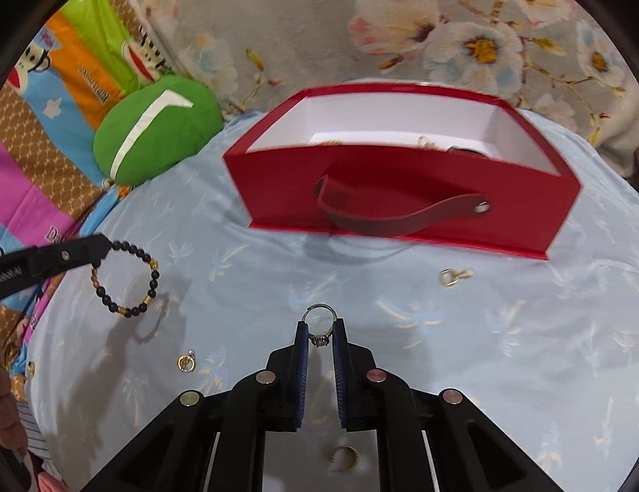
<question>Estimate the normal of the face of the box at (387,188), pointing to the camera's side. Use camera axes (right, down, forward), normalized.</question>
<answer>[-0.27, 0.75, -0.61]</answer>
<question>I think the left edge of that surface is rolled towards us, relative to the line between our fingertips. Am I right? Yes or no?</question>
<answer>no</answer>
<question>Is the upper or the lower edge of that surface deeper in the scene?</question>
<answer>the lower edge</answer>
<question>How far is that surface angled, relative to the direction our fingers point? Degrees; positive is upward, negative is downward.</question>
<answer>-41</answer>
